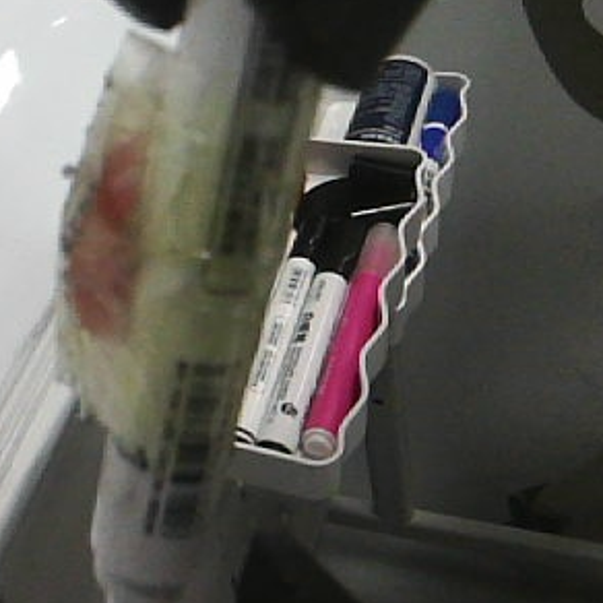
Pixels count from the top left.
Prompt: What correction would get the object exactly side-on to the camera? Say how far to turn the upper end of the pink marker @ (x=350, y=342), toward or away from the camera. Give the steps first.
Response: Ends: upper (x=387, y=223); lower (x=313, y=459)
Axis, lower to upper (right, down, forward): x=0.25, y=-0.71, z=0.66
Result: Turn it 41 deg toward the camera.

